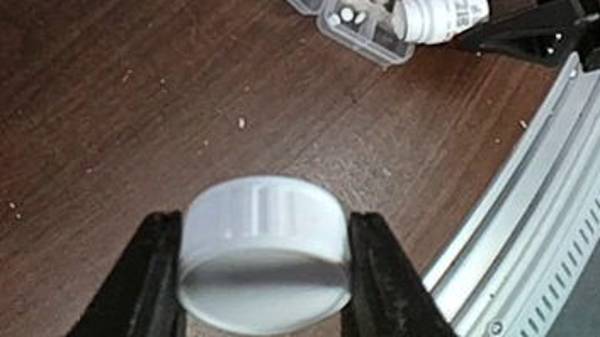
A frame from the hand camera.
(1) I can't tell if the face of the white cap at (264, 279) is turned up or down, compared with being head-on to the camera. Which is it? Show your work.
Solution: Normal (right, down, forward): (0.08, 0.71, -0.70)
Result: Down.
